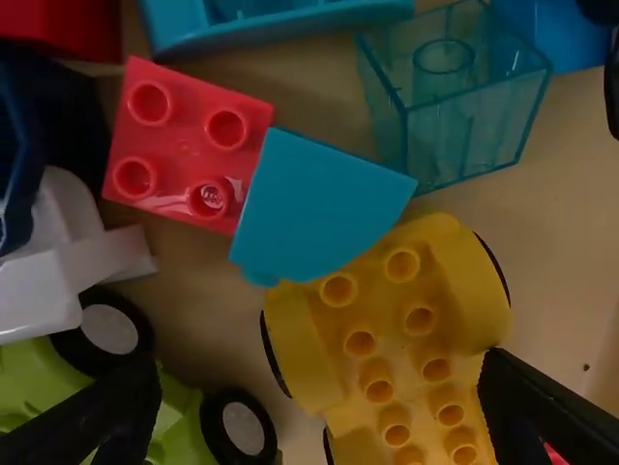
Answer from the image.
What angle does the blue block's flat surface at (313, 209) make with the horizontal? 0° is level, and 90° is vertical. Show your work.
Normal (right, down, forward): [0.02, 0.32, -0.95]
Up: [0.04, 0.26, -0.96]
Result: 4 degrees

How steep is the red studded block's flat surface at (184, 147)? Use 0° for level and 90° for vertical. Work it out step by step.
Normal (right, down, forward): [0.03, 0.23, -0.97]
Up: [0.04, 0.26, -0.96]
Result: 2 degrees

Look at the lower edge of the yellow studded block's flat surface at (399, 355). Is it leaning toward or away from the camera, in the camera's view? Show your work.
Normal (right, down, forward): [0.04, 0.25, -0.97]
Result: Away

